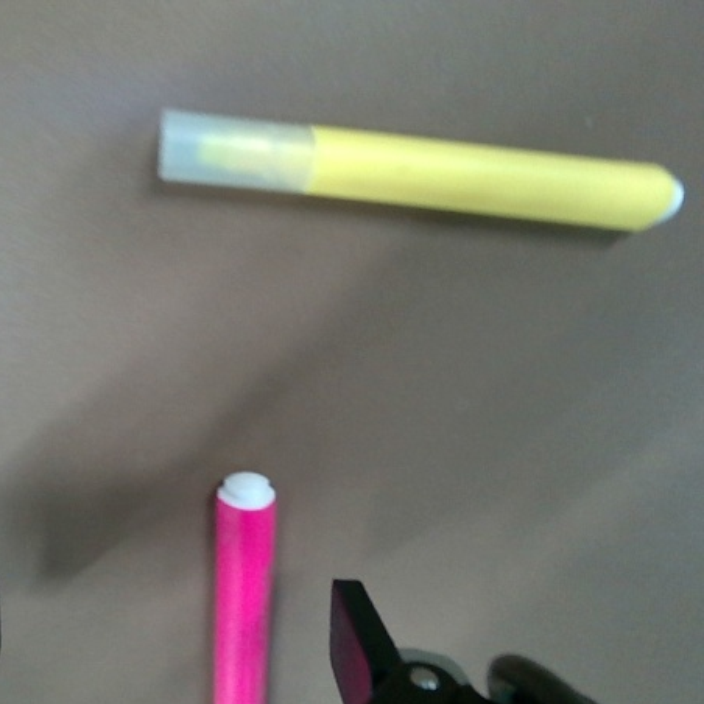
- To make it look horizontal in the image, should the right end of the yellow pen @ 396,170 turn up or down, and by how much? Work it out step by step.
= Ends: right 680,203; left 159,143
Result: turn it 7 deg up
